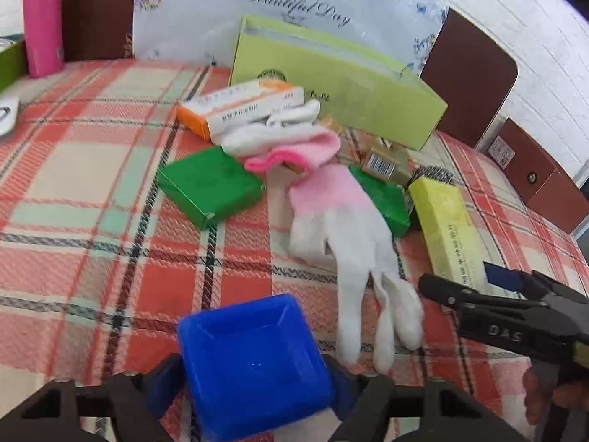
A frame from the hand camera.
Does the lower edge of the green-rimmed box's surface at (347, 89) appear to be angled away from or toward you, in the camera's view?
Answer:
Away
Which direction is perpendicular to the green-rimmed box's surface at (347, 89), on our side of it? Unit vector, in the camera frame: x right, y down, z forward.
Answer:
(0.05, 0.75, -0.66)
